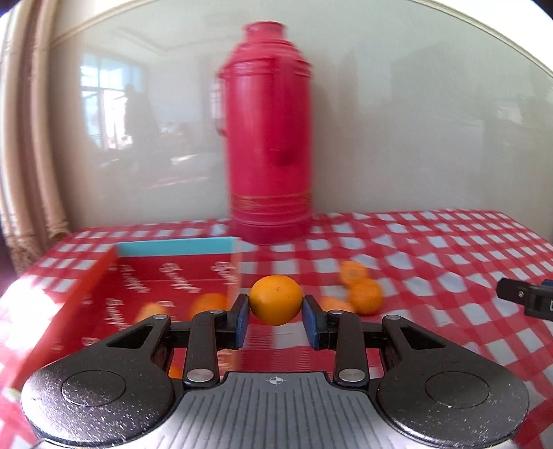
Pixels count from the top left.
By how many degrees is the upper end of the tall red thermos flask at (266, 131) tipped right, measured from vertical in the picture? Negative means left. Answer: -2
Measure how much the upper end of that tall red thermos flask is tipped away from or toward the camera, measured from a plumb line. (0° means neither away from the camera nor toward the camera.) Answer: toward the camera by 2°
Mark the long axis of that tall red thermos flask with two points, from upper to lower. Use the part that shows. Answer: (262, 21) and (271, 243)
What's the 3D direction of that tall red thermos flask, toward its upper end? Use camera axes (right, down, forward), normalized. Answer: (-0.03, -0.90, -0.43)
